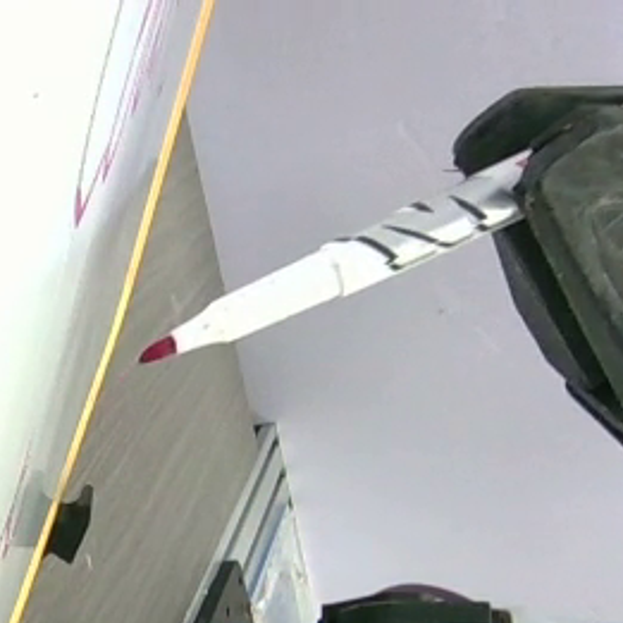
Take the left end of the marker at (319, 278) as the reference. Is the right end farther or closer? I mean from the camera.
Farther.
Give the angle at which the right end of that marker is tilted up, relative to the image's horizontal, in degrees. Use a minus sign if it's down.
24
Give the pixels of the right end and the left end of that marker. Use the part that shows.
(539, 180) and (138, 358)
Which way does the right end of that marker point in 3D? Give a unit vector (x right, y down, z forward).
[0.91, -0.38, 0.19]
